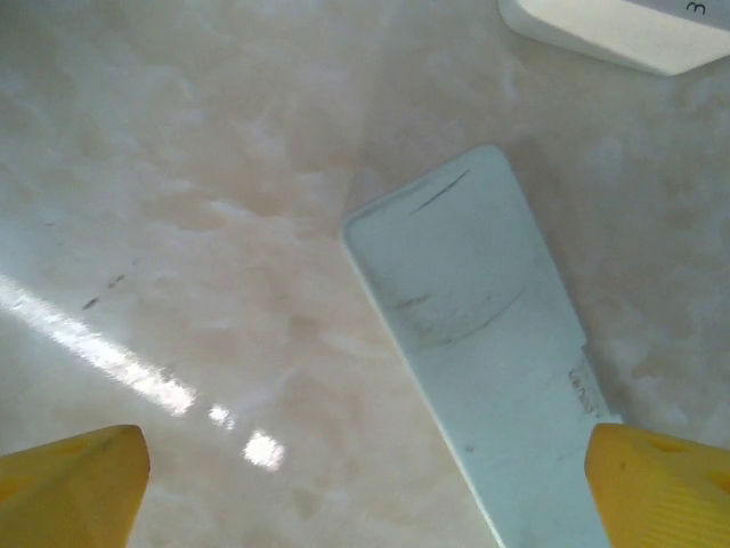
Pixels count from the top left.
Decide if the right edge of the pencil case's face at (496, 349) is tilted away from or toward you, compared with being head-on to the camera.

Away from me.

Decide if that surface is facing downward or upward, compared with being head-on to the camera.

Downward.

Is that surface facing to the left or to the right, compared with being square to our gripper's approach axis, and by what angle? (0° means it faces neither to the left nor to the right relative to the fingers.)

4° to the right.

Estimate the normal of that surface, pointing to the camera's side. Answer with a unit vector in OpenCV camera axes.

(0.07, 0.14, -0.99)

